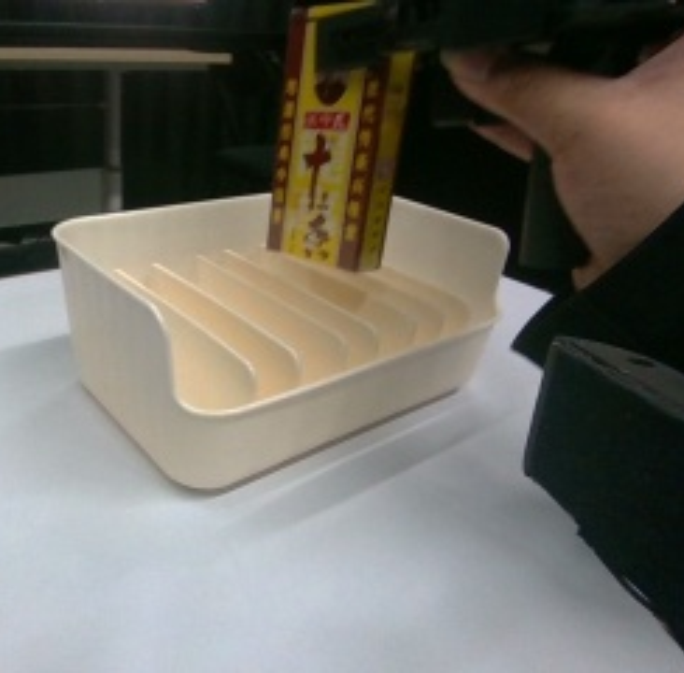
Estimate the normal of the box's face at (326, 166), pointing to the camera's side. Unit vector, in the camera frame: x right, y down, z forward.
[-0.60, 0.18, -0.78]
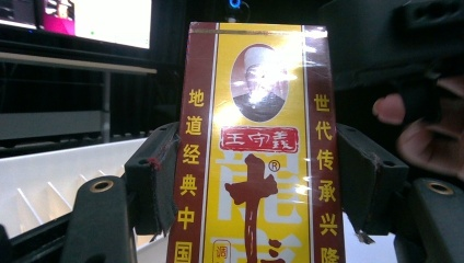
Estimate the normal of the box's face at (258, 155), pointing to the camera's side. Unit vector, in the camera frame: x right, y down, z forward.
[-0.04, -0.26, -0.96]
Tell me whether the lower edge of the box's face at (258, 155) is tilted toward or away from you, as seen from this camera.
toward me
